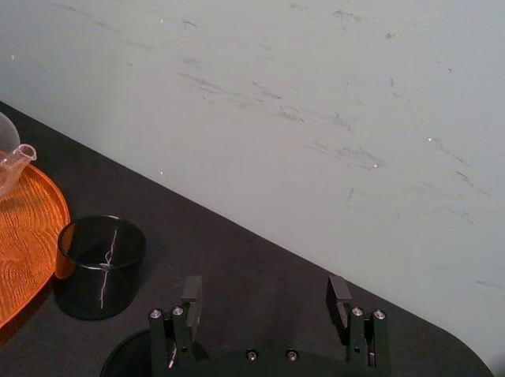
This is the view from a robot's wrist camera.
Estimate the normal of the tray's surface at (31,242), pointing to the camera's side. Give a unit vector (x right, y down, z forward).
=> x=0.33, y=-0.84, z=-0.44
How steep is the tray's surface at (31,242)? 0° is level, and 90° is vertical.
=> 1 degree
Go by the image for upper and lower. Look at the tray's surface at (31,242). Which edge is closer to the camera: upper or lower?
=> lower
